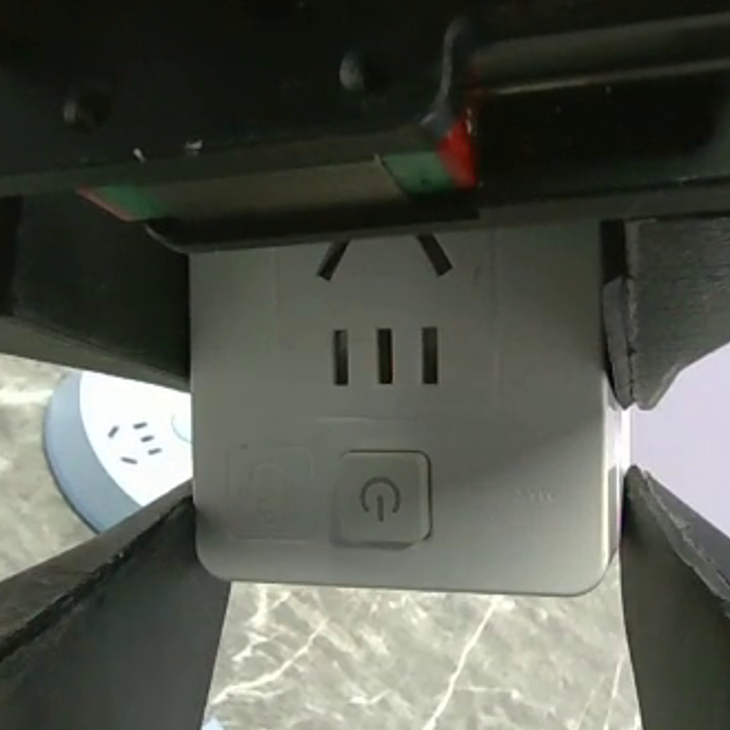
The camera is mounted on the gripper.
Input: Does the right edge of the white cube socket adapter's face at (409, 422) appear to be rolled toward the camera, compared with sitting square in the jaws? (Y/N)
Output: Y
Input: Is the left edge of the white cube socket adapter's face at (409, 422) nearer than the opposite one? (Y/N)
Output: N
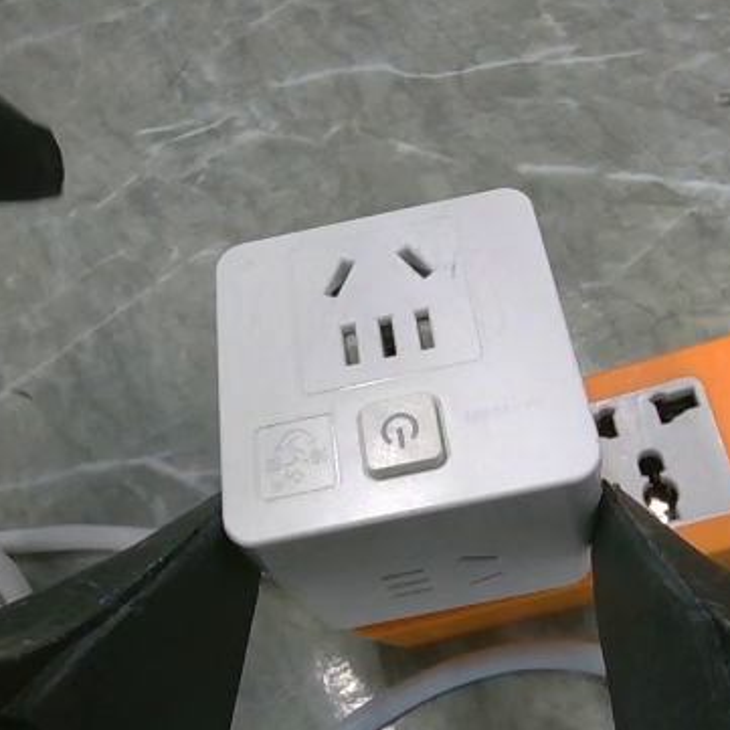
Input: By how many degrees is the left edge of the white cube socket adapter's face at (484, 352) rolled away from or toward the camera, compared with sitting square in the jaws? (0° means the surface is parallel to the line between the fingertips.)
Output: away by 7°
